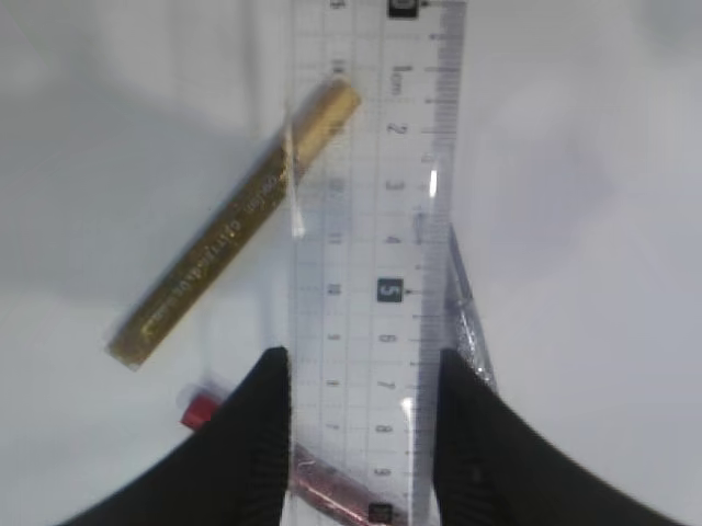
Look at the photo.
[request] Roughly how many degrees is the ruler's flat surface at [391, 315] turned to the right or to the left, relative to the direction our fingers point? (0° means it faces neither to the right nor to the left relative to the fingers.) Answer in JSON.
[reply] {"direction": "left", "degrees": 6}
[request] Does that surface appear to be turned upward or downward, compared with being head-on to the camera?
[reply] Down.
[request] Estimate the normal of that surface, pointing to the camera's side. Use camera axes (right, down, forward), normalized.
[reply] (-0.10, 0.28, -0.96)
